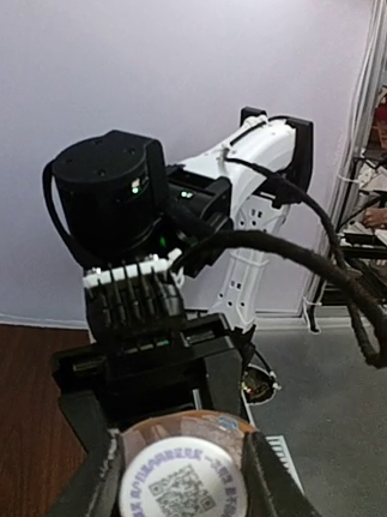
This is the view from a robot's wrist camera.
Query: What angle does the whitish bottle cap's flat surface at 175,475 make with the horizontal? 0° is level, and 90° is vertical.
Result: 31°
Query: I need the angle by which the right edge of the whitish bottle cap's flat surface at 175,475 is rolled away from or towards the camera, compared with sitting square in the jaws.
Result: towards the camera by 2°
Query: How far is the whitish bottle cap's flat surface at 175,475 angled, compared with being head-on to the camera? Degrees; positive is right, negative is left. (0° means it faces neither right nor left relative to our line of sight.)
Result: -3
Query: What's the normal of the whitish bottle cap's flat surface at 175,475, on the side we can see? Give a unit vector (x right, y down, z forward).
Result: (-0.02, -0.53, -0.85)
